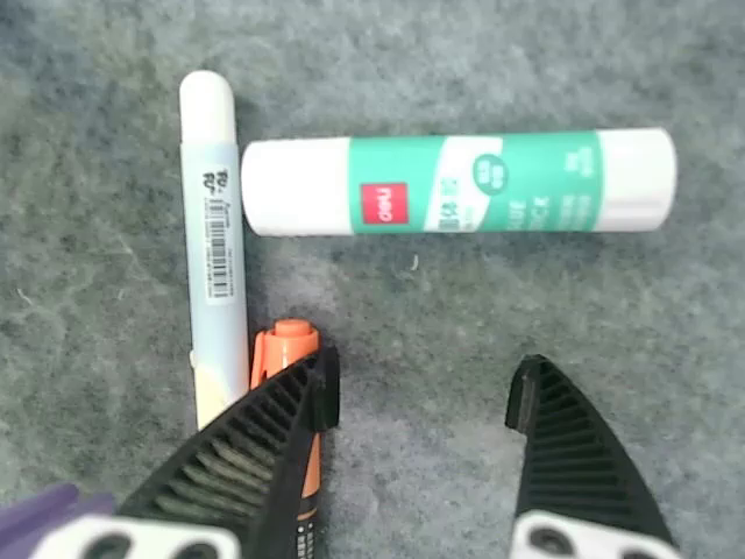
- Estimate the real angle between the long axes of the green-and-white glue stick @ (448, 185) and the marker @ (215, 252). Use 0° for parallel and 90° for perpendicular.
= 89 degrees
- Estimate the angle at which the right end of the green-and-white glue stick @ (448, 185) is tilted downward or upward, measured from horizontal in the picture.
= Up by 1 degree
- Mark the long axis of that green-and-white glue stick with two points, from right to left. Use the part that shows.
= (676, 180) and (242, 189)
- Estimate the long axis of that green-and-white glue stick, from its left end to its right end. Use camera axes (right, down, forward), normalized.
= [0.99, 0.00, -0.14]
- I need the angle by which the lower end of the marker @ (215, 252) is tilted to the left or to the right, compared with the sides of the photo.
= Right by 3 degrees
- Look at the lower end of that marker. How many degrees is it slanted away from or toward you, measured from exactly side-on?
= Away by 5 degrees
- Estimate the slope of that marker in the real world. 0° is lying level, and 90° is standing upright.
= 1 degree
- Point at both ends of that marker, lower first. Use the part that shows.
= (222, 425) and (206, 71)
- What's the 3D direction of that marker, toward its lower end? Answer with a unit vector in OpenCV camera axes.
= [0.01, 0.99, 0.13]
